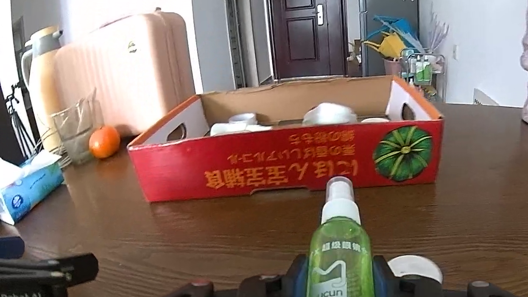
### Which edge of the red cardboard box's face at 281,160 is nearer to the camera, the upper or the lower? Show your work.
Normal (right, down, forward): [-0.15, 0.46, -0.88]
Result: the upper edge

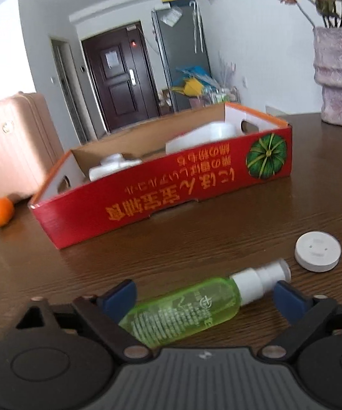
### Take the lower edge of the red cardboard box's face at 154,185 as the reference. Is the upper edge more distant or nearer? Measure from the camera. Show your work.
Normal (right, down, forward): [0.18, 0.55, -0.82]
Result: nearer

